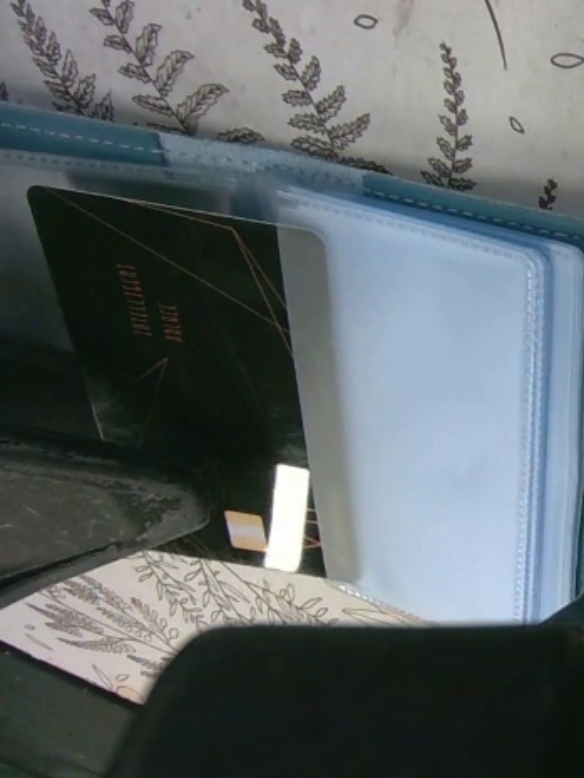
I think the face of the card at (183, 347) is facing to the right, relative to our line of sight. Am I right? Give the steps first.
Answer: Normal (right, down, forward): (-0.52, 0.46, -0.72)
Result: No.
